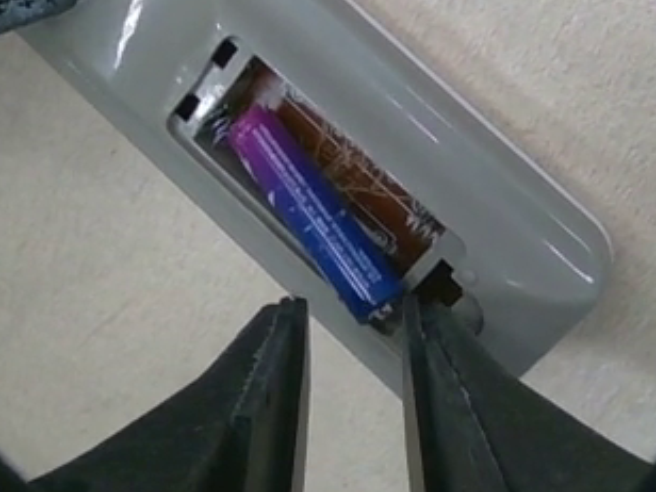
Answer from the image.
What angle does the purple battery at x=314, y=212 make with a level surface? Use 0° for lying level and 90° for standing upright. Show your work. Ends: lower x=388, y=311; upper x=239, y=114
Axis, upper to lower (right, down, forward): x=0.60, y=0.79, z=-0.08
Up: x=-0.38, y=0.32, z=-0.87
Result: 5 deg
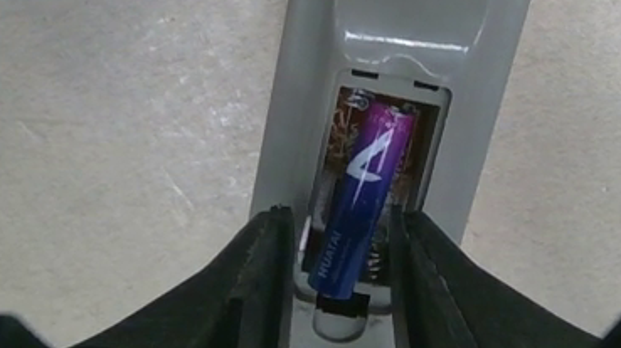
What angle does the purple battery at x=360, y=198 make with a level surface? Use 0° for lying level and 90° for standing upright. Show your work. Ends: upper x=391, y=103; lower x=327, y=297
Axis, lower to upper (right, down, forward): x=0.28, y=-0.91, z=-0.31
Up: x=-0.06, y=0.43, z=-0.90
Result: 8 deg
